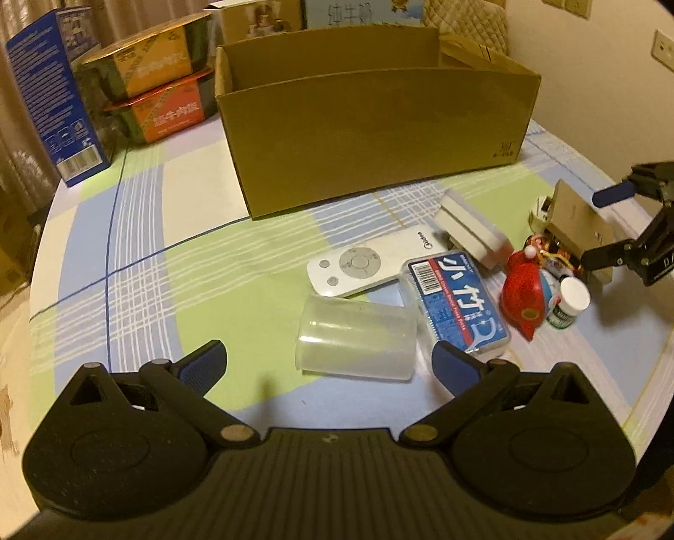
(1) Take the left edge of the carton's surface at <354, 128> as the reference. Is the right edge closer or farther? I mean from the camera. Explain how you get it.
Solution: Normal (right, down, forward): (0.32, 0.77, -0.55)
Result: farther
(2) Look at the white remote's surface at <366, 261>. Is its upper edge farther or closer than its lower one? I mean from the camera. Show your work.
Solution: Normal (right, down, forward): (-0.02, -0.58, -0.82)
Result: farther
